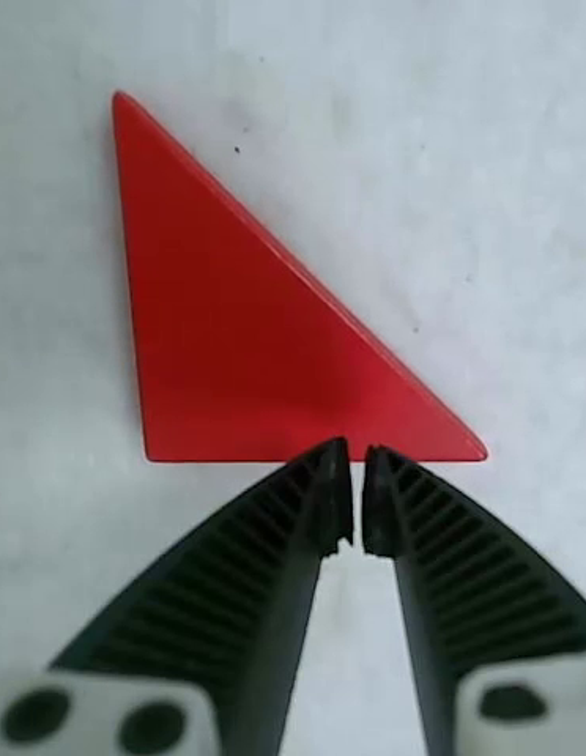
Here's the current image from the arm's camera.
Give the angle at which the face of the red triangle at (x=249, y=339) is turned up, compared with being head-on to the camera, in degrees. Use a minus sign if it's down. -15
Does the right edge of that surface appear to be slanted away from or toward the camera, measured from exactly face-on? Toward
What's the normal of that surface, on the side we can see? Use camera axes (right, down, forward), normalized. [-0.16, 0.30, -0.94]
